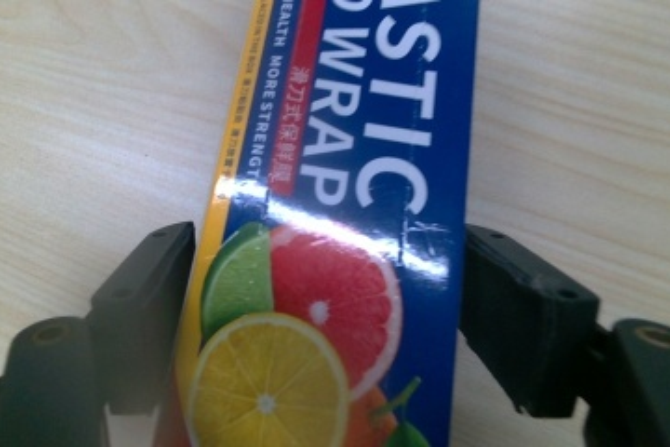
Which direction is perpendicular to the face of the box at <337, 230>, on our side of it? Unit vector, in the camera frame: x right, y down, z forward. [0.00, -0.23, -0.97]
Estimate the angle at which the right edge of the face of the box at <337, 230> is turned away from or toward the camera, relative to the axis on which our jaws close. 7° toward
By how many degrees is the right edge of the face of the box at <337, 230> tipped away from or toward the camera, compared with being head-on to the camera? 0°
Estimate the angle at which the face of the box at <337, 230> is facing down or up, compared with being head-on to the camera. 12° up
